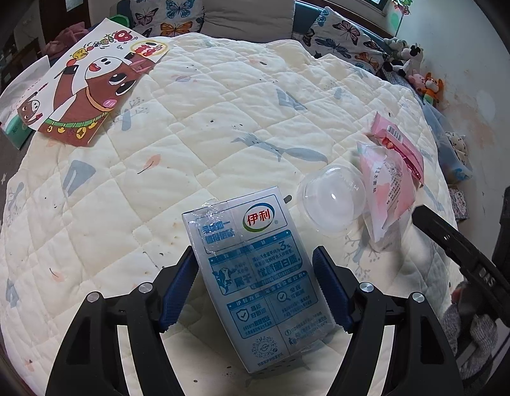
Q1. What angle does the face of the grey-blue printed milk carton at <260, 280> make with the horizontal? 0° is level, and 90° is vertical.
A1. 3°

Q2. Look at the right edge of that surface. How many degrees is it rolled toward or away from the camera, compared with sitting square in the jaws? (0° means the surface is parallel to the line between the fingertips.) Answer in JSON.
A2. {"direction": "away", "degrees": 11}

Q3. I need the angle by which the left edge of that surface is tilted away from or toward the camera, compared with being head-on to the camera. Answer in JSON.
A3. {"direction": "toward", "degrees": 13}

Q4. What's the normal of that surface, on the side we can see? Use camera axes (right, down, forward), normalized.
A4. [0.20, -0.35, -0.91]

